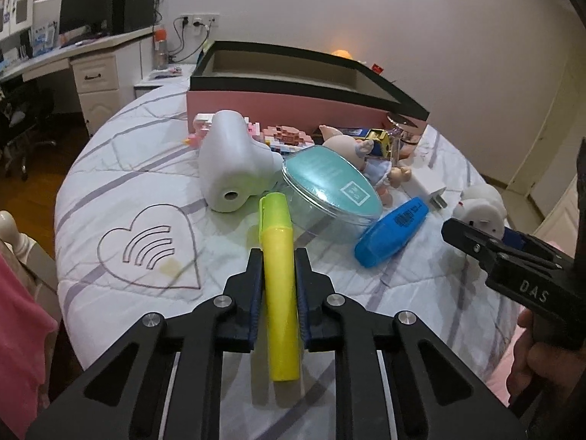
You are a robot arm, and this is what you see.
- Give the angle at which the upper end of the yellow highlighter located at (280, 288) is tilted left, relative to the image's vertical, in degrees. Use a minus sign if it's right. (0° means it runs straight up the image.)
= 4
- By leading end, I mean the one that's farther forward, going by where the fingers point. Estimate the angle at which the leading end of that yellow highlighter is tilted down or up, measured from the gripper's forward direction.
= 37° up
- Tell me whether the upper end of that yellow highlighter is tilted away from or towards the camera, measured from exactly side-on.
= away
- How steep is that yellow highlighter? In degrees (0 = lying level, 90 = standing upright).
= 7°
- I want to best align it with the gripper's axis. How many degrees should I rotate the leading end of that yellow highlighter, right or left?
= turn it 4° right
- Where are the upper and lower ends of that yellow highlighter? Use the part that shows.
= (274, 192) and (287, 382)
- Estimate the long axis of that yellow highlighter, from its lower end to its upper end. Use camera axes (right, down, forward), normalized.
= [-0.10, -0.85, 0.52]
